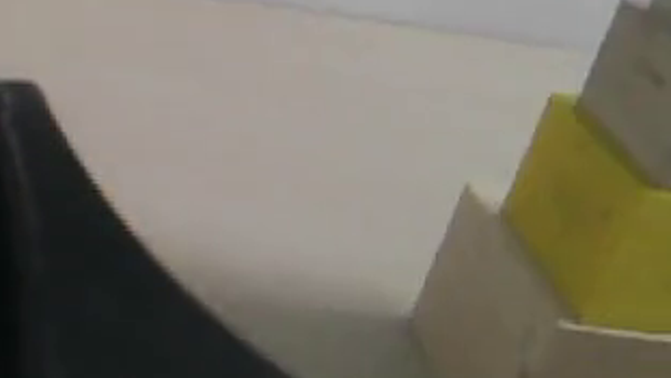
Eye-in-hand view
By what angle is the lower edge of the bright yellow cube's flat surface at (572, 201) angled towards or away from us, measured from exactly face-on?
Towards by 6 degrees

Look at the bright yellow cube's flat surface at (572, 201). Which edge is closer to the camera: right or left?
Right

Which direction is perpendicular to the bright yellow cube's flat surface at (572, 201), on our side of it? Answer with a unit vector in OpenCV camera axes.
[-0.91, -0.08, -0.40]

